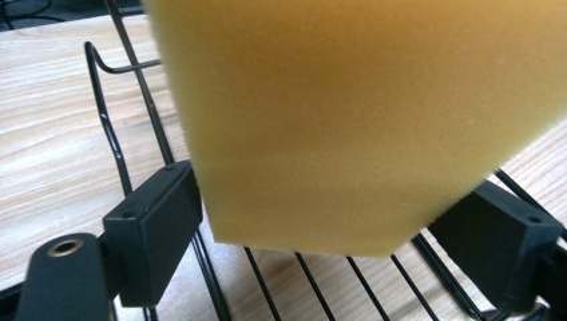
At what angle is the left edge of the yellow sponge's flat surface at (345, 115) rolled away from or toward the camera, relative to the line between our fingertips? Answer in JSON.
{"direction": "away", "degrees": 4}
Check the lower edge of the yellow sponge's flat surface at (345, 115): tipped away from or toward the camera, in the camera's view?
Away
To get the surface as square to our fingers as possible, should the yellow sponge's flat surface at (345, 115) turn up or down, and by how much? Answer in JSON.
{"turn": "up", "degrees": 37}
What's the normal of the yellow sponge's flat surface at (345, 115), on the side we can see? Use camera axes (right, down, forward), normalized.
x=-0.07, y=0.81, z=-0.58
